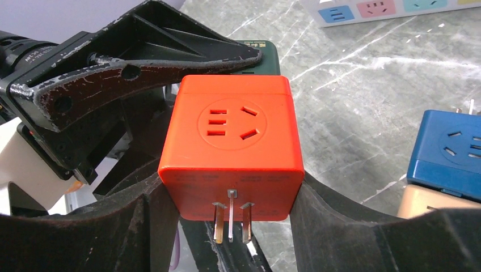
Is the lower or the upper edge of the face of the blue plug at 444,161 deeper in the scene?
The upper edge
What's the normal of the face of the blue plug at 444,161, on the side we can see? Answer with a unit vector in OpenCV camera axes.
[-0.58, -0.25, -0.78]
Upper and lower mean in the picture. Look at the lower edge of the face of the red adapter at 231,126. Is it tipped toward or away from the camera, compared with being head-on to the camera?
Toward the camera
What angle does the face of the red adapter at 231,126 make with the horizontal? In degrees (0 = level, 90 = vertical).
44 degrees
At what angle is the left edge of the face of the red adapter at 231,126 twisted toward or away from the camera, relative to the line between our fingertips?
0 degrees
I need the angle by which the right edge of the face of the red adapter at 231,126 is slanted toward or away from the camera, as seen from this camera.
3 degrees toward the camera
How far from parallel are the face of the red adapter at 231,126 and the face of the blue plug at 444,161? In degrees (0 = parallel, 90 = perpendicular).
39 degrees
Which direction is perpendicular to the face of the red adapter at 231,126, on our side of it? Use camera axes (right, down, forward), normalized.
[-0.01, -0.59, -0.80]
